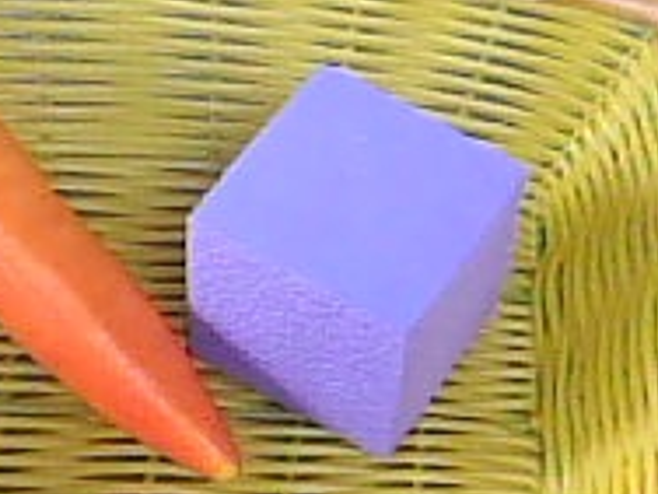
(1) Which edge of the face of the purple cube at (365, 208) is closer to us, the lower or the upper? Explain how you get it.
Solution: Normal (right, down, forward): (0.09, -0.57, -0.81)
Result: the lower edge
